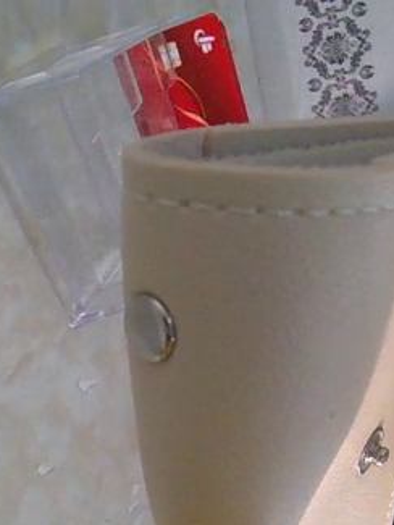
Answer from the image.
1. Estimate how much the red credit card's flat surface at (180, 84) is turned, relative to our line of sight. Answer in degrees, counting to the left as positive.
-20
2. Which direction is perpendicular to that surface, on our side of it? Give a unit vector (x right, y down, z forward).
[0.36, 0.32, -0.88]
